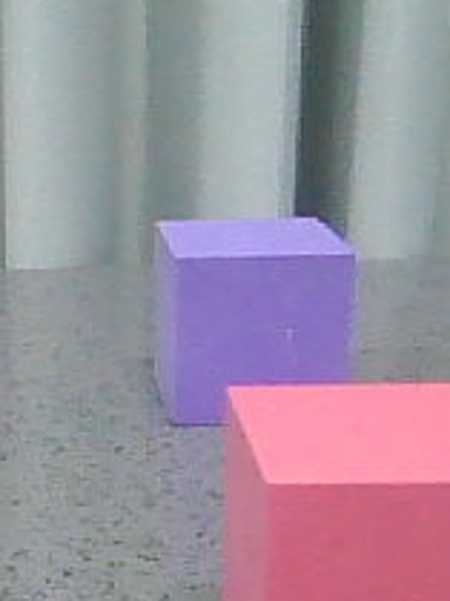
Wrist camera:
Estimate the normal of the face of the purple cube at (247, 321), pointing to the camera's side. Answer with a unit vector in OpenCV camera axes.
(0.20, 0.28, -0.94)
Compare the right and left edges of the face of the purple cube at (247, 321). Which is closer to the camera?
left
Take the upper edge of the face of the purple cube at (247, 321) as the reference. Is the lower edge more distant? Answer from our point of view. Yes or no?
yes
